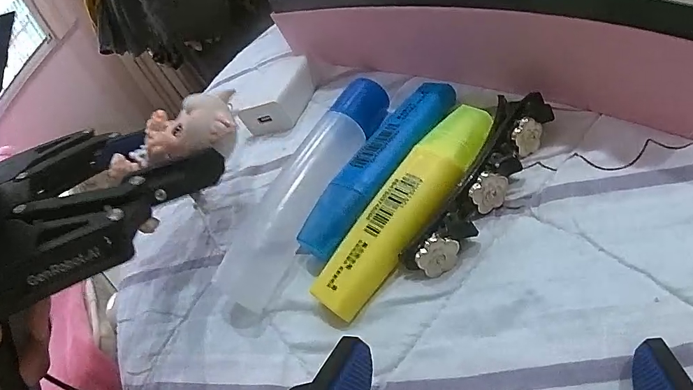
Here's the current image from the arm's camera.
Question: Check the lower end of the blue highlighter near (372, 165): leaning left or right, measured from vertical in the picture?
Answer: left

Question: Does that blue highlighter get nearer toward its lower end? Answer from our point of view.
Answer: yes

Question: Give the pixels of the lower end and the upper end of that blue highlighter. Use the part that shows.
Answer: (303, 254) and (446, 81)

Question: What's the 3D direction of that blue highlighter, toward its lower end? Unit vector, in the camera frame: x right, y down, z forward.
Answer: (-0.60, 0.74, -0.30)

